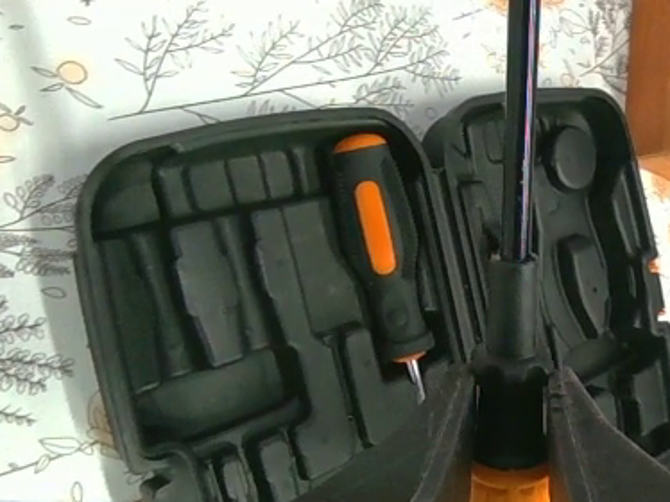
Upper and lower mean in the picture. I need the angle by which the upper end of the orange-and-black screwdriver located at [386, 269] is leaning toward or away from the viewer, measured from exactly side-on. 10 degrees toward
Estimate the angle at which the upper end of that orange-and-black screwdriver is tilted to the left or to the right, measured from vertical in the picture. 12 degrees left
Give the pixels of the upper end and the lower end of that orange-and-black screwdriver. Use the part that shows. [359, 134] and [414, 401]
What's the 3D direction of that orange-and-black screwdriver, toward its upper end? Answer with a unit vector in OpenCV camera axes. (-0.21, -0.97, -0.13)
